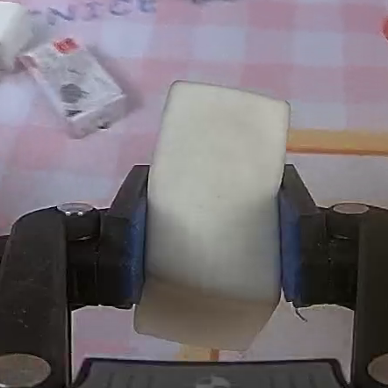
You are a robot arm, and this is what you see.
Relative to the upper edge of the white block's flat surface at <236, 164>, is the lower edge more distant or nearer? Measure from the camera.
Nearer.
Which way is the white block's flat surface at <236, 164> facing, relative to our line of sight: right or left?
Right.
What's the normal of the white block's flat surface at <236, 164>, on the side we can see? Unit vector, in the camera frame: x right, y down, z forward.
[0.09, -0.49, -0.87]
